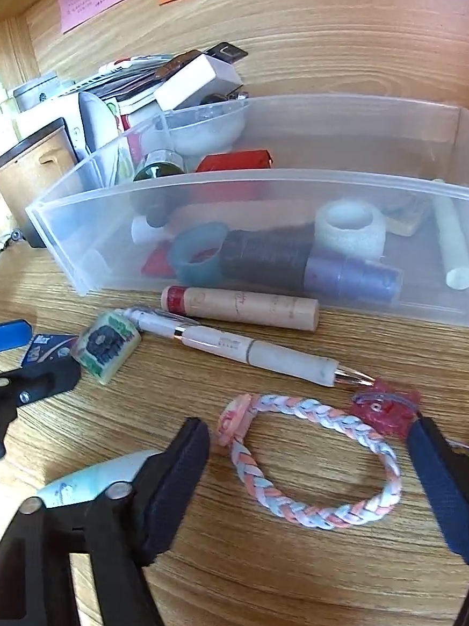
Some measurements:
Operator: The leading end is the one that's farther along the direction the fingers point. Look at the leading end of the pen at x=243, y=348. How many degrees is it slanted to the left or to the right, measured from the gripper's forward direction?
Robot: to the left by 71°
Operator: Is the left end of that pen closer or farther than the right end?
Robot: farther
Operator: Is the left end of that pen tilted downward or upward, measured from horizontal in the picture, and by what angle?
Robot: upward by 16°
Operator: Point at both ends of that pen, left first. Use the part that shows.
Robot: x=116, y=310 and x=372, y=384
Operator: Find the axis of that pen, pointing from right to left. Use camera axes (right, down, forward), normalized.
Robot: [-0.85, -0.21, 0.48]
